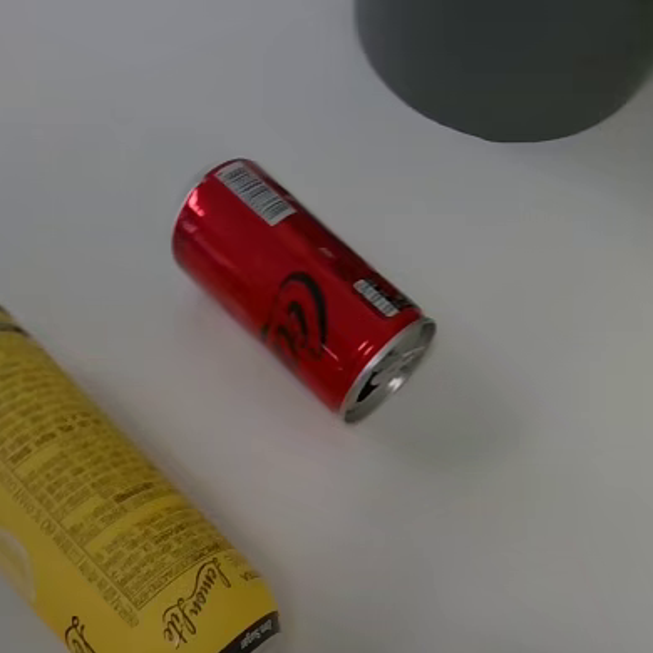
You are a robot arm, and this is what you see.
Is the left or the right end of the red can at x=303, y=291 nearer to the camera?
the right end
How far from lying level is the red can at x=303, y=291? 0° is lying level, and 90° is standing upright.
1 degree
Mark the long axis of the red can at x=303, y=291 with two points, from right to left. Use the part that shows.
x=401, y=385 and x=194, y=187
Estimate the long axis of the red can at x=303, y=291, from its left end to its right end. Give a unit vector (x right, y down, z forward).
[0.69, 0.64, -0.34]
